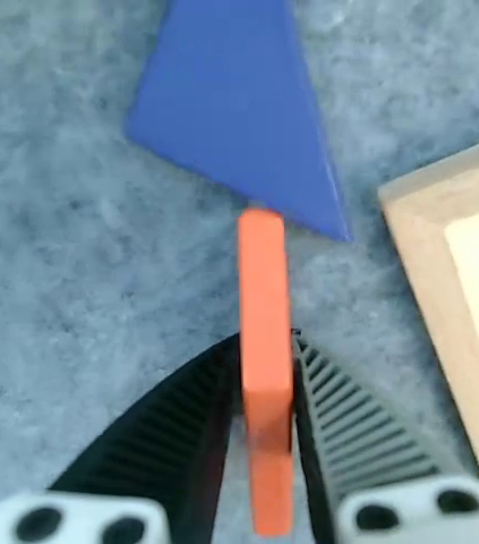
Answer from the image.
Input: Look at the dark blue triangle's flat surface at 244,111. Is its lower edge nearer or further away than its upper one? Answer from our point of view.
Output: further away
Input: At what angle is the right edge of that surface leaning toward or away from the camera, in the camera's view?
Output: 3° toward
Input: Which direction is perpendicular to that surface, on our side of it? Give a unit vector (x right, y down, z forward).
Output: x=-0.06, y=0.51, z=-0.86
